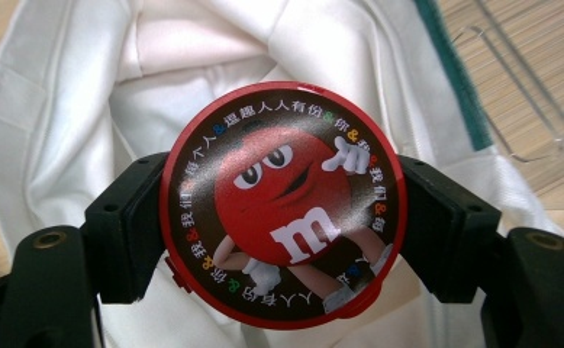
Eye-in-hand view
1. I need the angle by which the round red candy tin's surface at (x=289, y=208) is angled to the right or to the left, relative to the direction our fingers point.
0°.
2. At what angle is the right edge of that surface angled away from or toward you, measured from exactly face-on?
6° away.
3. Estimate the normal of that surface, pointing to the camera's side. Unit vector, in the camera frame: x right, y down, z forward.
[0.08, -0.06, -0.99]
